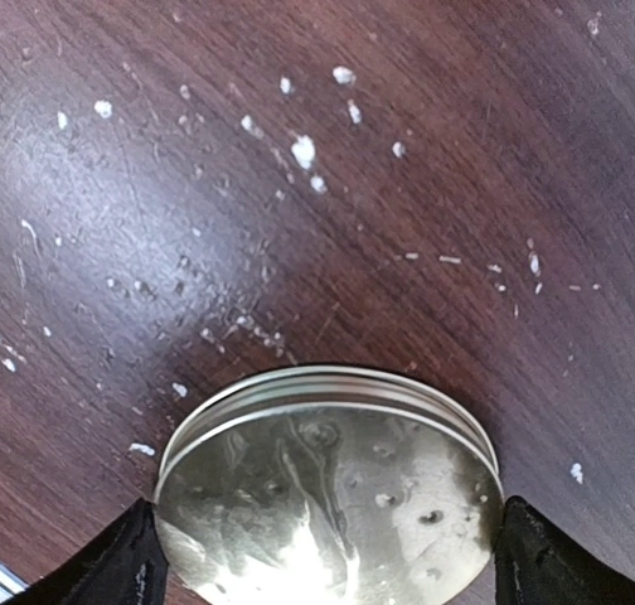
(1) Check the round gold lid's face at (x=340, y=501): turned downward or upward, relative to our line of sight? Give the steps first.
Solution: Normal (right, down, forward): [0.01, 0.22, -0.97]
Result: downward
